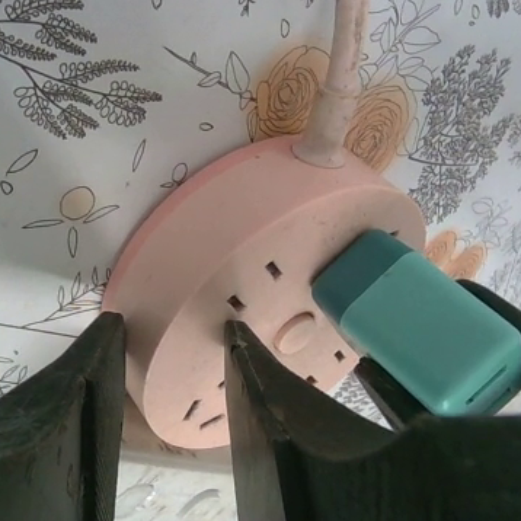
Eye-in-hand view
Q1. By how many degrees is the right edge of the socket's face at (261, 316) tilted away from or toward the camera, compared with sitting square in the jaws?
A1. Away by 27 degrees

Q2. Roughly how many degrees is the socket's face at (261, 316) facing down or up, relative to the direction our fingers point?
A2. Up by 9 degrees

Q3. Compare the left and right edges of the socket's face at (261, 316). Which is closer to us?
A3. Left

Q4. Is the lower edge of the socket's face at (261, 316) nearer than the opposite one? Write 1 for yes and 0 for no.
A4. 0

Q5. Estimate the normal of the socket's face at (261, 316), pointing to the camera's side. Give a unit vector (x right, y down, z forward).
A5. x=0.55, y=0.59, z=-0.59

